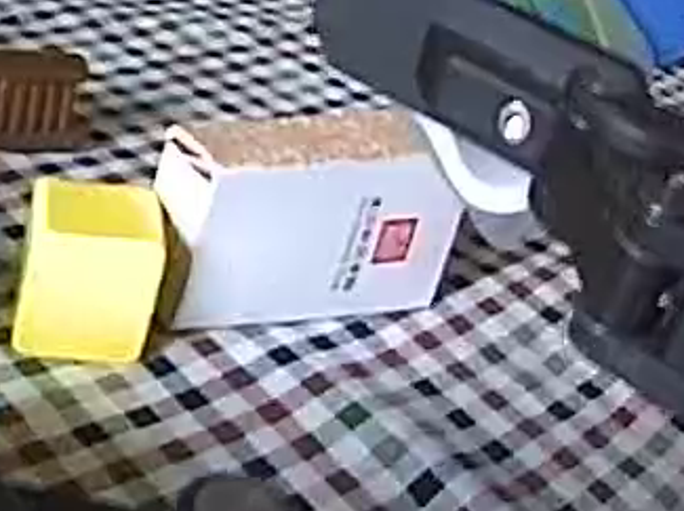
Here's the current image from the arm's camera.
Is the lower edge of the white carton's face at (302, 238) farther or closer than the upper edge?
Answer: Farther
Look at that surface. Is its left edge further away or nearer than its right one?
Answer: Nearer
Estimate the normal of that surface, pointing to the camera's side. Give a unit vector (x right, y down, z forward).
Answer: (0.48, 0.53, -0.69)
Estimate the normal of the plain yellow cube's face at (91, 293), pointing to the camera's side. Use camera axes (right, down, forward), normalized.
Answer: (0.28, 0.46, -0.84)
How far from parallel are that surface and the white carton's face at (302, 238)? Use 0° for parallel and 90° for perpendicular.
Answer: 15 degrees
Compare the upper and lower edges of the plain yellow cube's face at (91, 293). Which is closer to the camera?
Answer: Upper
